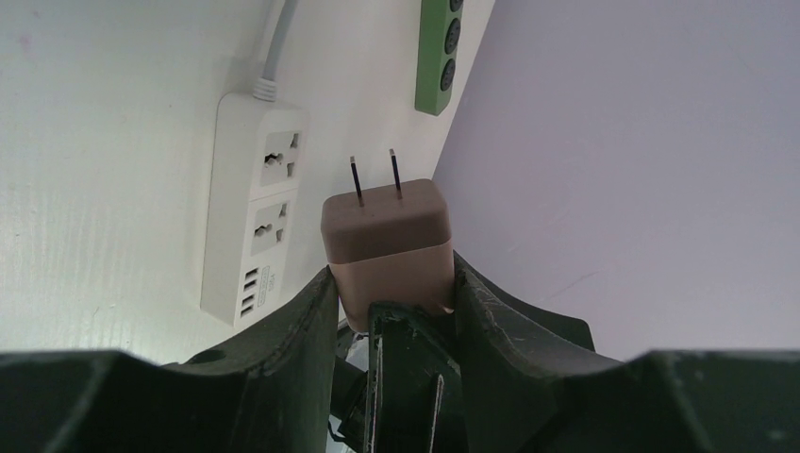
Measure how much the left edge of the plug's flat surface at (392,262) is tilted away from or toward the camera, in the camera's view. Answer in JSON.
{"direction": "toward", "degrees": 5}
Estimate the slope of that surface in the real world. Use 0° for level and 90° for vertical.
60 degrees
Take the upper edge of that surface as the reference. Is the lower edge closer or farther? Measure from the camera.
farther
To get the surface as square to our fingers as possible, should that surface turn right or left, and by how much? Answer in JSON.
{"turn": "left", "degrees": 6}
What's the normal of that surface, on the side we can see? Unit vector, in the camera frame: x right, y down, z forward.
x=0.09, y=0.40, z=-0.91
